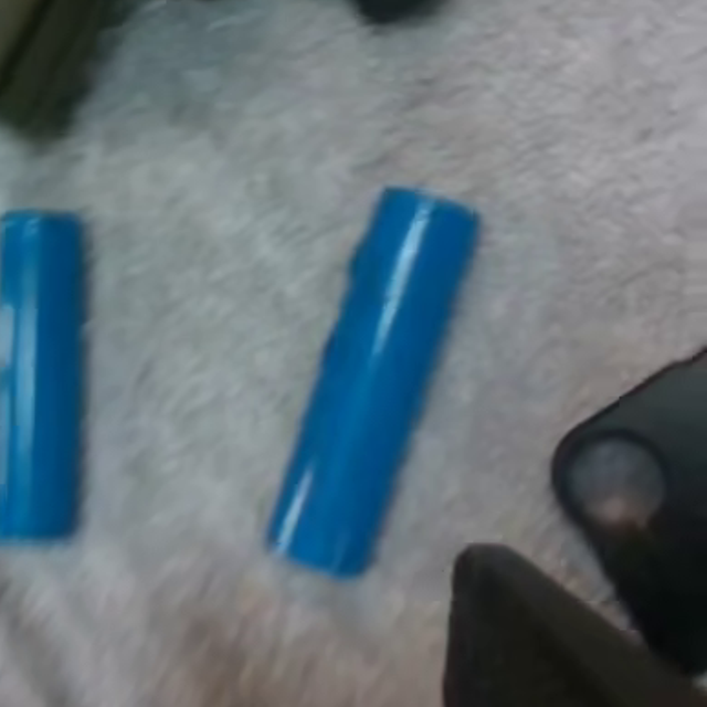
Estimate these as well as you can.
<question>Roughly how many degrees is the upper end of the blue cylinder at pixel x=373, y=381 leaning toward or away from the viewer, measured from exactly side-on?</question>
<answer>1 deg toward</answer>
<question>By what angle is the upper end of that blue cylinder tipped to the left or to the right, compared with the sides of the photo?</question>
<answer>17 deg right</answer>
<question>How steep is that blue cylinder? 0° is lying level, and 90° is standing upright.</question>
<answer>0 deg</answer>
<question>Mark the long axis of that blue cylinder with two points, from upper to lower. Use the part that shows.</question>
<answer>x=432, y=195 and x=315, y=569</answer>
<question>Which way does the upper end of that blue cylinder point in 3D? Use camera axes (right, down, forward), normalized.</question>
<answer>x=0.30, y=-0.95, z=-0.01</answer>
